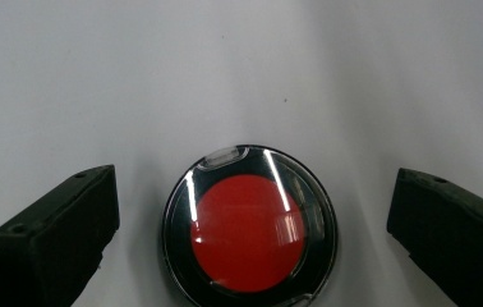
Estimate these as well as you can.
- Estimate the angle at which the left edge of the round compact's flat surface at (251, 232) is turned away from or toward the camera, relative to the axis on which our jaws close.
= 0°.
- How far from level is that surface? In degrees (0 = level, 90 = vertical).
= 1°.
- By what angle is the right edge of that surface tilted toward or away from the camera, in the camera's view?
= Away by 6°.
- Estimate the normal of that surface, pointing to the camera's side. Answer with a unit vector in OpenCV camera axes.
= [0.07, -0.22, -0.97]
